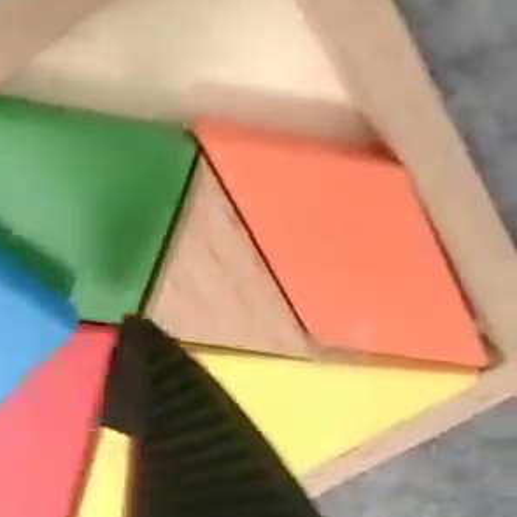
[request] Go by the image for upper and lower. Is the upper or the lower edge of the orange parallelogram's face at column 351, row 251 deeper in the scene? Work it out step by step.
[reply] Normal (right, down, forward): x=0.27, y=0.55, z=-0.79
Result: Lower.
